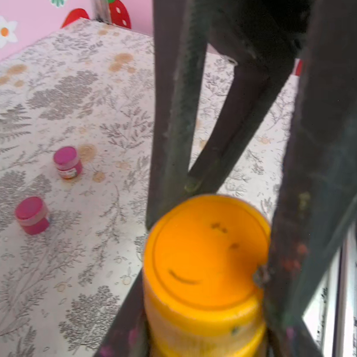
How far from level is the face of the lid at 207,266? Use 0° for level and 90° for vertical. 2°.
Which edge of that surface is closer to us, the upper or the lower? The lower edge.
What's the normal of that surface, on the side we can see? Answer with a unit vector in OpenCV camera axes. x=-0.03, y=-0.63, z=-0.78
